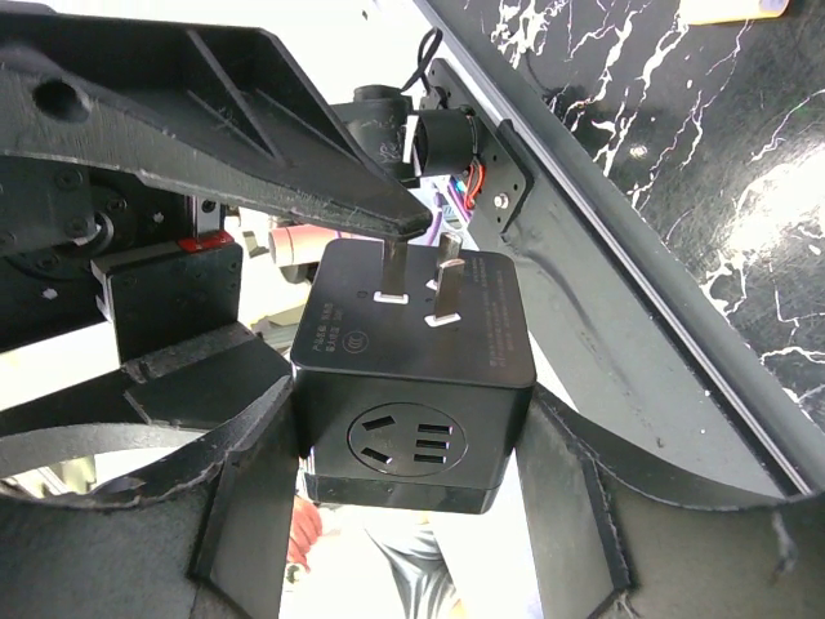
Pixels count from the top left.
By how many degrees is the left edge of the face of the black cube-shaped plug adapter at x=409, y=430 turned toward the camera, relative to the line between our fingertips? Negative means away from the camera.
-2
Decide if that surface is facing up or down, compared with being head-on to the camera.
down
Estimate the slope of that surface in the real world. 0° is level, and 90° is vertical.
60°
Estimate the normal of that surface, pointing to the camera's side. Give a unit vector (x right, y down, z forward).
x=-0.05, y=0.53, z=-0.85
